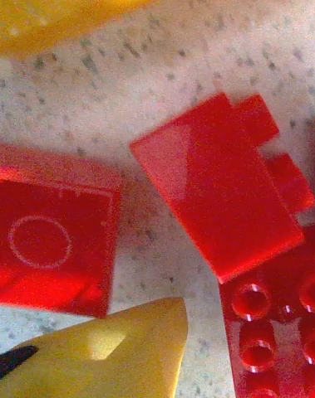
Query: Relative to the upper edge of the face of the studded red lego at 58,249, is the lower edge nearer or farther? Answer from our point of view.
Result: Farther
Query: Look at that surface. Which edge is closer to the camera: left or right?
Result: Right
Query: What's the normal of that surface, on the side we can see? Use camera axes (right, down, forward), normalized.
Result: x=-0.27, y=0.29, z=-0.92
